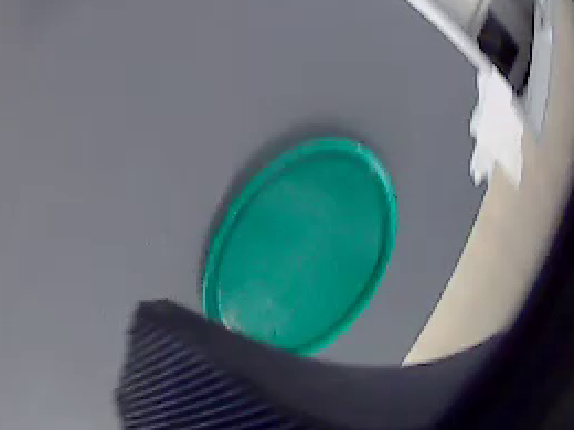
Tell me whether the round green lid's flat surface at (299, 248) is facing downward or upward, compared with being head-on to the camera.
down

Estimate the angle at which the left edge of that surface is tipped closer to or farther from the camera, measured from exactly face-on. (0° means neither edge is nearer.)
closer by 26 degrees

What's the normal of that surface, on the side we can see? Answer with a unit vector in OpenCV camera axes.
(0.40, 0.10, -0.91)

